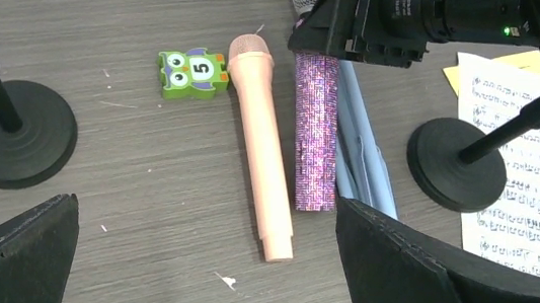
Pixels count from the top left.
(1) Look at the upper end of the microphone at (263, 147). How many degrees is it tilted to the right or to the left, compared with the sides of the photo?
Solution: To the left by 8 degrees
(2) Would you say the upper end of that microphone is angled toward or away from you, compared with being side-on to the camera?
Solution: Away from me
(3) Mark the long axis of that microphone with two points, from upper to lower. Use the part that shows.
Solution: (246, 34) and (280, 260)
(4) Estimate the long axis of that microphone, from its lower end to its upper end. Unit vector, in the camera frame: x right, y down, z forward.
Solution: x=-0.14, y=-0.94, z=0.31
